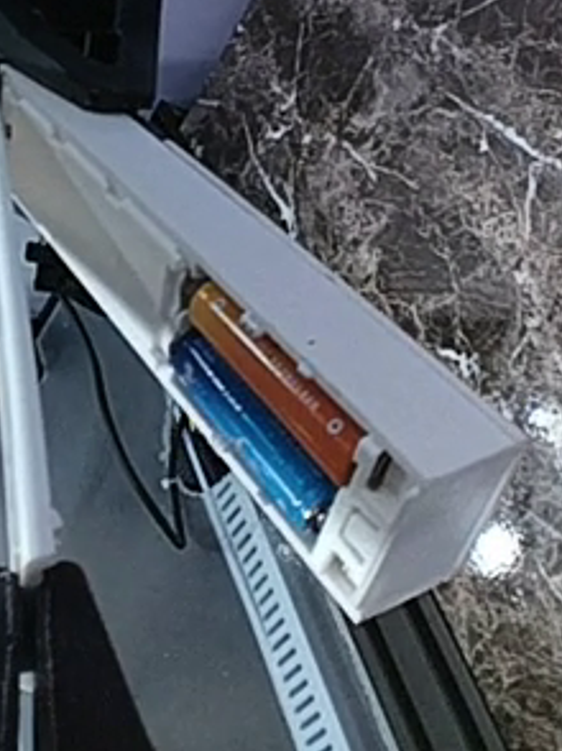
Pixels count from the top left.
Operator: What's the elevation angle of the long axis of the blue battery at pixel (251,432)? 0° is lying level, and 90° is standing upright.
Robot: 7 degrees
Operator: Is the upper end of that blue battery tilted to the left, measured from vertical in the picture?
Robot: yes
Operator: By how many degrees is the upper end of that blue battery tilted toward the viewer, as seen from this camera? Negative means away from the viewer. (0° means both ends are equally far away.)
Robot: -36
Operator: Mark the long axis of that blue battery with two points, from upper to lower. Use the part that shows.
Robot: (178,341) and (324,523)
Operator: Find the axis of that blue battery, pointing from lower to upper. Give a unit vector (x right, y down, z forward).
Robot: (-0.54, -0.59, 0.60)
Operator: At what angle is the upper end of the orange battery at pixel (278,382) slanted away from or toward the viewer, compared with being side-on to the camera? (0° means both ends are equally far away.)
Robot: away from the viewer by 36 degrees
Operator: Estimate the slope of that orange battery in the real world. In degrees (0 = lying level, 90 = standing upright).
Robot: 10 degrees
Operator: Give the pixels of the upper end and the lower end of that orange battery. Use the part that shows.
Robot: (193,295) and (362,468)
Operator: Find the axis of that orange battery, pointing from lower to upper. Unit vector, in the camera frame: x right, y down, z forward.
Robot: (-0.57, -0.58, 0.58)
